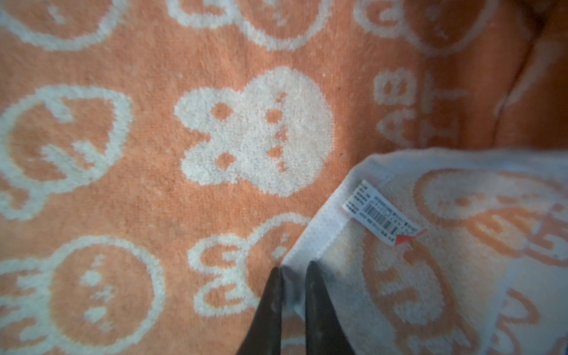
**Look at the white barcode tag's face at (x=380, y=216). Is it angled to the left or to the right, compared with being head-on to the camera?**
To the right

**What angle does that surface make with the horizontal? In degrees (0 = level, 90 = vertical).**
2°

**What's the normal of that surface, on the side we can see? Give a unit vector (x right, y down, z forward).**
[0.11, 0.17, -0.98]

